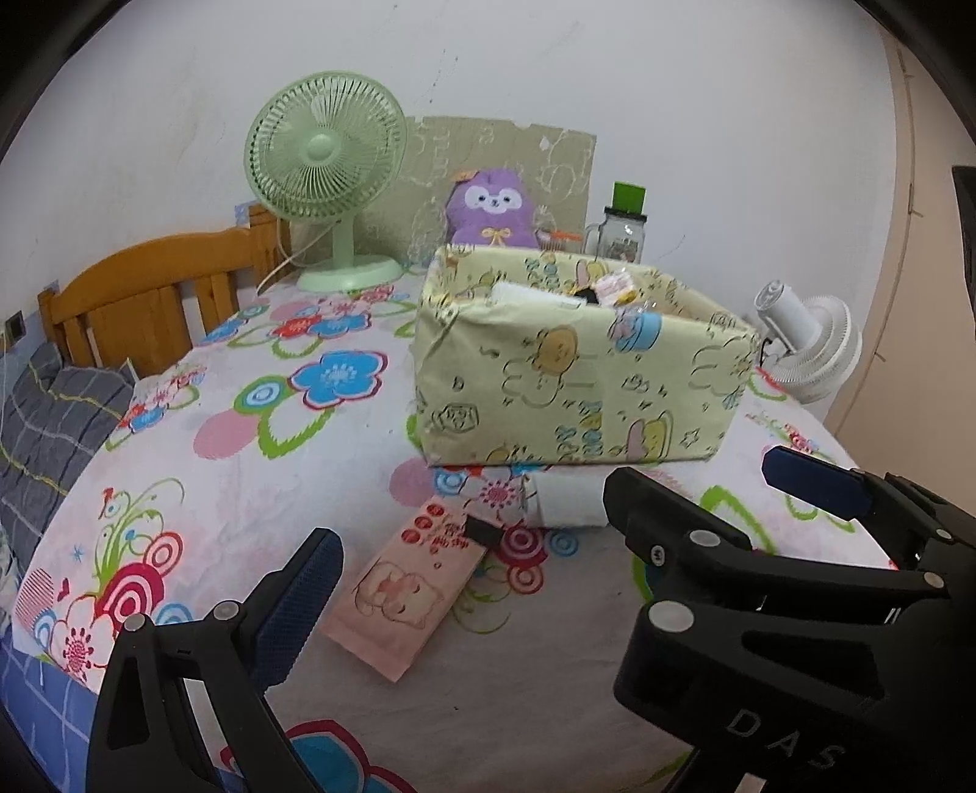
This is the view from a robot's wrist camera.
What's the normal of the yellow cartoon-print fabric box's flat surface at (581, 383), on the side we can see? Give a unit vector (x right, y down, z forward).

[0.09, 0.56, -0.82]

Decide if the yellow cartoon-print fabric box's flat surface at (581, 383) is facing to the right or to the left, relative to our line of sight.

To the right

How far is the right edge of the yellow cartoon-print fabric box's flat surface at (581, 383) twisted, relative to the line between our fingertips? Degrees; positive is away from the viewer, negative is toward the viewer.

5

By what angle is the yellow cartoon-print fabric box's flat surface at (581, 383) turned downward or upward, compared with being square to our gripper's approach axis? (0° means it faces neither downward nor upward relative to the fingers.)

23° downward

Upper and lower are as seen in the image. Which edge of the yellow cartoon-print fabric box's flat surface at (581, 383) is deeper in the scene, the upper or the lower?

The lower edge

